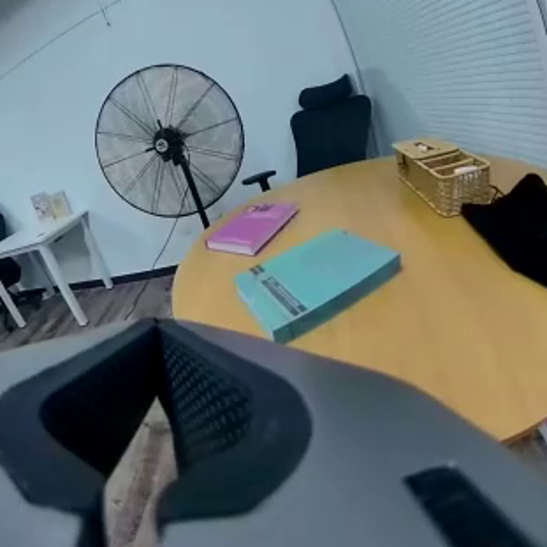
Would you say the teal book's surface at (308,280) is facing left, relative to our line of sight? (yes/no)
Yes

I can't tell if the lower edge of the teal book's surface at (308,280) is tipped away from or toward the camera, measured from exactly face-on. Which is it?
Toward

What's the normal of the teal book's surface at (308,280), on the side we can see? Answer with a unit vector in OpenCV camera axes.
x=-0.21, y=-0.78, z=-0.59

